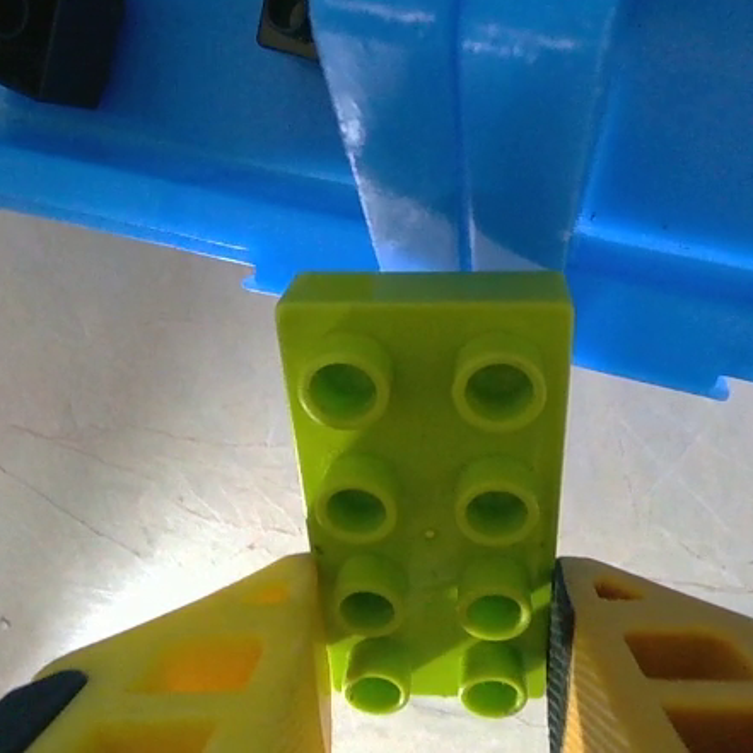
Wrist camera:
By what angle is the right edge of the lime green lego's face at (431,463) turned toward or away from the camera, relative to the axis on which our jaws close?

Toward by 3°

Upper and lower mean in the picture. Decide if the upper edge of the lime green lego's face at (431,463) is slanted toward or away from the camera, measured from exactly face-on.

Toward

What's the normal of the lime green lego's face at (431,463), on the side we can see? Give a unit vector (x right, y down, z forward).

(-0.13, 0.43, -0.89)

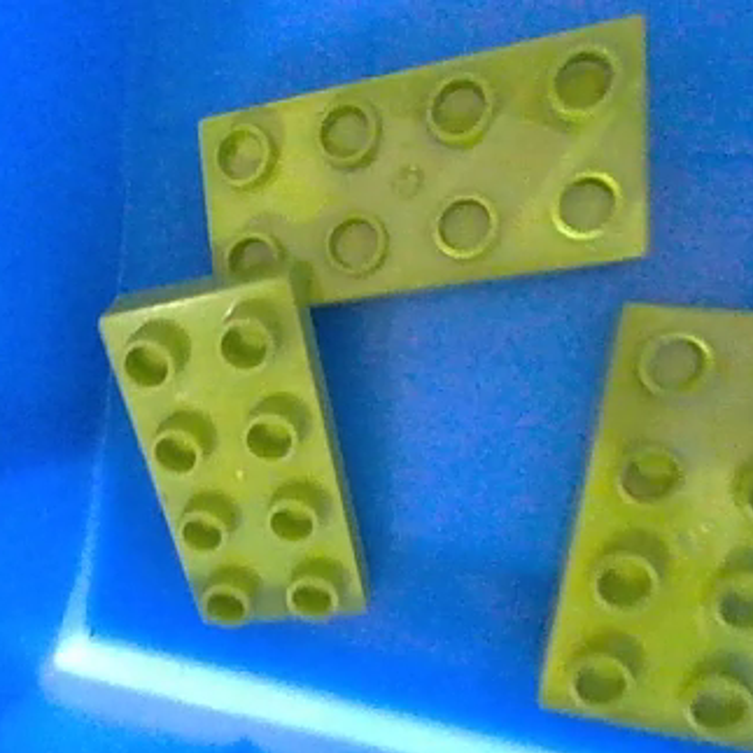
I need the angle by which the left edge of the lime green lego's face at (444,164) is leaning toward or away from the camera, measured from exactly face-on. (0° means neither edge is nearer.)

Away by 4°

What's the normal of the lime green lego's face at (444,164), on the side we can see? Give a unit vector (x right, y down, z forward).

(-0.12, 0.10, -0.99)

